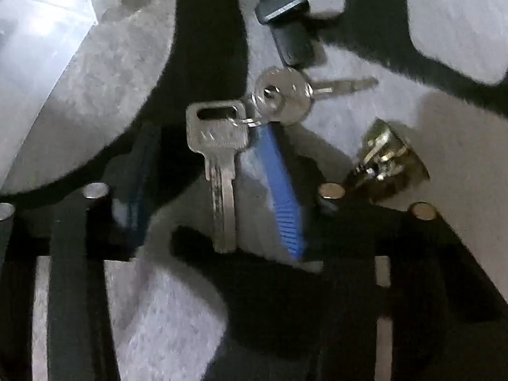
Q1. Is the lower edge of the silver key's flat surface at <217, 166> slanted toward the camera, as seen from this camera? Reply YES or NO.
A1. YES

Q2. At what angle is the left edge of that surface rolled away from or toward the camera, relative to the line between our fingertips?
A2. 1 deg toward

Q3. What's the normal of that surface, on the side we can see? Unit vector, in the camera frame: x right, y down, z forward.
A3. [0.14, -0.11, -0.98]

